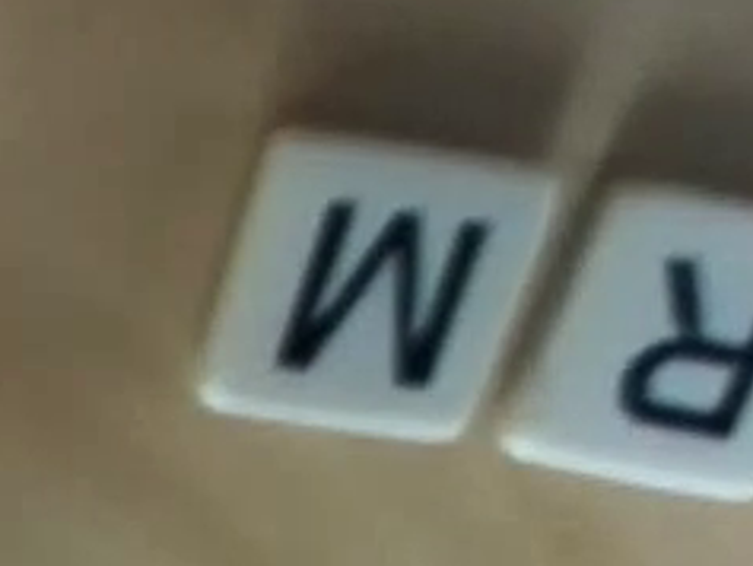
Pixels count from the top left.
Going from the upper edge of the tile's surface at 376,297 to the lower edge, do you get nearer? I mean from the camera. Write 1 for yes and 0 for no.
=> 0
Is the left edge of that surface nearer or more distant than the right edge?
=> nearer
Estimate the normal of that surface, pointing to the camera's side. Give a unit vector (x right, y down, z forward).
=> x=0.28, y=0.30, z=-0.91
